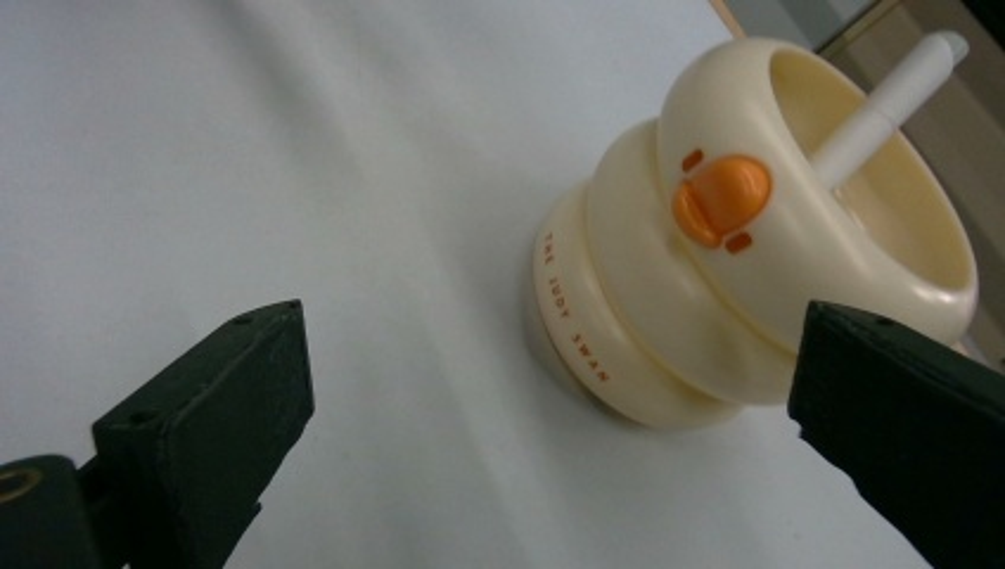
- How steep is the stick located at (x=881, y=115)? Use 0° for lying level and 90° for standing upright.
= 37°
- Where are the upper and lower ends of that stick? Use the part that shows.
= (x=958, y=33) and (x=819, y=182)
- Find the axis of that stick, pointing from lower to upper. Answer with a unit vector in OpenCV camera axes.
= [0.69, -0.72, 0.06]
